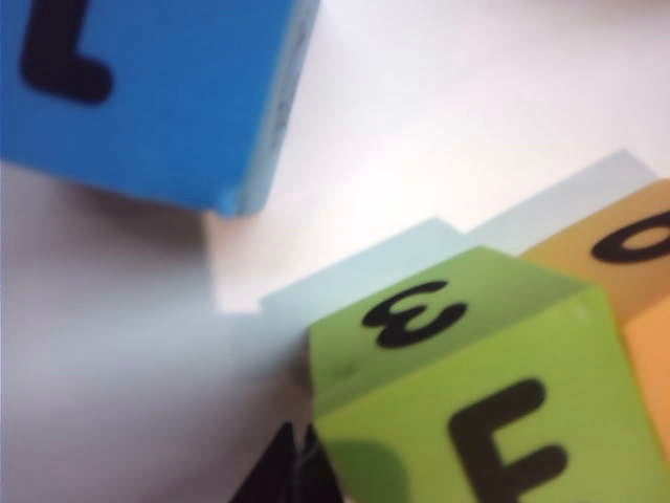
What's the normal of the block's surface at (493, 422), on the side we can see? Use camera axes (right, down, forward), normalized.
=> [0.03, 0.14, -0.99]
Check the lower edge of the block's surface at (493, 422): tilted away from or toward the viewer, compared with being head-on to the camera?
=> Away from the viewer.
